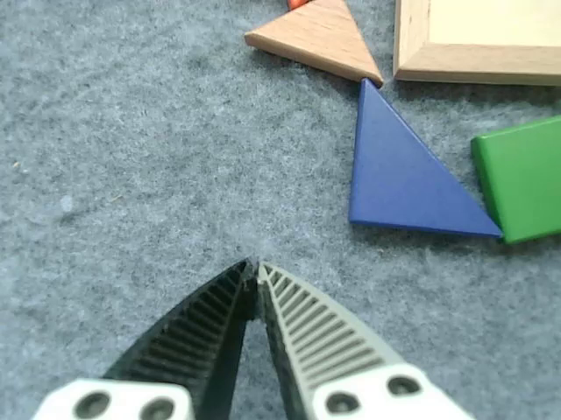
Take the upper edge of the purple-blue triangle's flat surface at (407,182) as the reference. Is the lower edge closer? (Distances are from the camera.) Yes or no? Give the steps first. Normal (right, down, forward): (-0.07, -0.09, -0.99)
Result: yes
